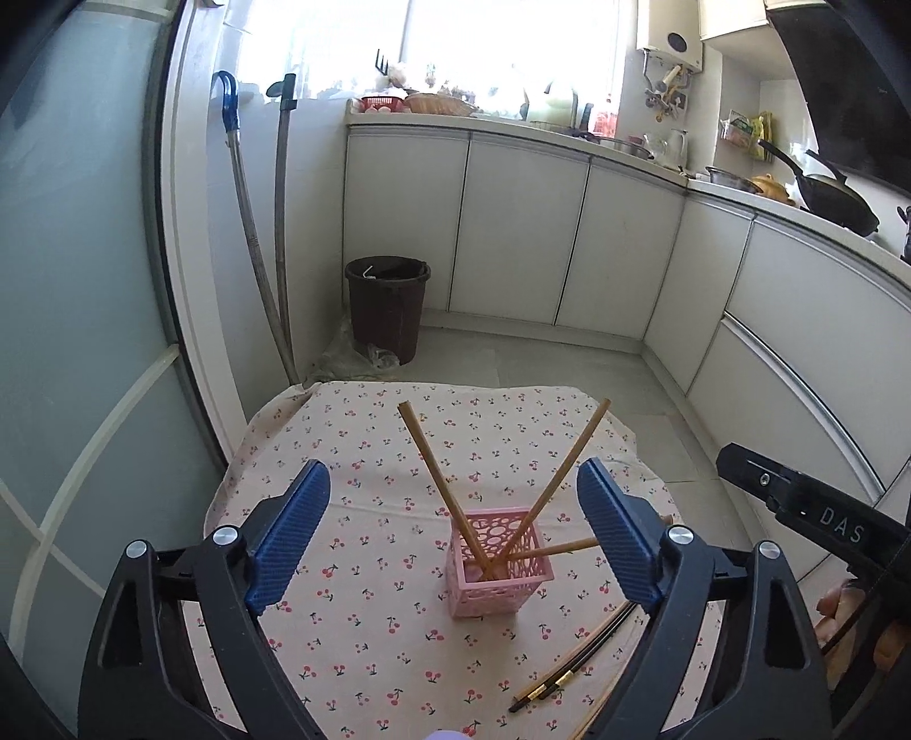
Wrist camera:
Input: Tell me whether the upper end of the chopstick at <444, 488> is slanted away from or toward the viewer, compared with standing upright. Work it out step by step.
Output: Ends: upper <402, 402>; lower <488, 571>
Axis, lower to upper (right, down, forward): [-0.40, -0.91, -0.12]
Up: [0.10, -0.82, -0.56]
Result: away
